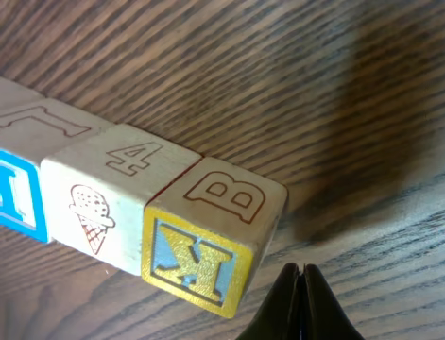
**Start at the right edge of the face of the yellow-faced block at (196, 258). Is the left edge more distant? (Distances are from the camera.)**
Yes.

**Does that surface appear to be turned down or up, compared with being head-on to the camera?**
Down.

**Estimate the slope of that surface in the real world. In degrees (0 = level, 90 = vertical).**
3°.

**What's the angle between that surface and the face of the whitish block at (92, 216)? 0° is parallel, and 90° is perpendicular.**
1°.

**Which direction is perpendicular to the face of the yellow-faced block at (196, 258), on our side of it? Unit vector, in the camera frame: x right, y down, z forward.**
(-0.44, 0.38, -0.81)

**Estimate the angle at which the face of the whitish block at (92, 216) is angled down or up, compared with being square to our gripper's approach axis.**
1° up.

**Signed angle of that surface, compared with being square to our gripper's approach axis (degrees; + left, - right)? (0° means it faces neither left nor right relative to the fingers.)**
14

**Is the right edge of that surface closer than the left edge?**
Yes.

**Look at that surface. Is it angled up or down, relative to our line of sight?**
Down.

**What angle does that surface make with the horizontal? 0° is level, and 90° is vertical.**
3°.

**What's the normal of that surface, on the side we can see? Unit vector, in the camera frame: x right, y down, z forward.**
(-0.45, 0.40, -0.80)

